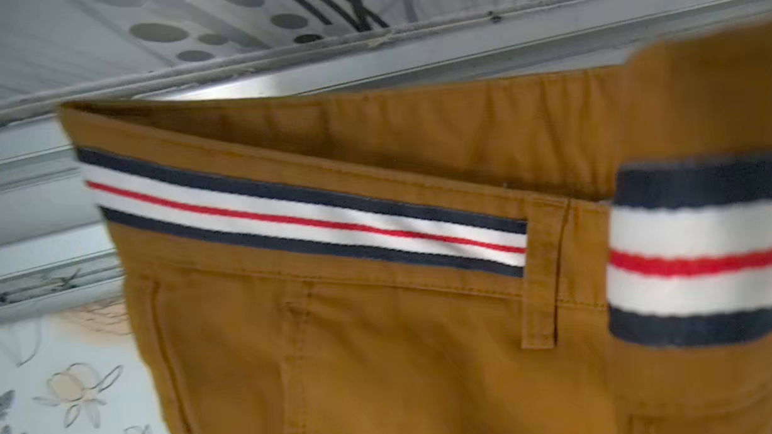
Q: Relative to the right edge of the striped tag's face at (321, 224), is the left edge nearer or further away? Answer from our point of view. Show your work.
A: Normal (right, down, forward): (-0.37, 0.12, -0.92)
Result: Further away
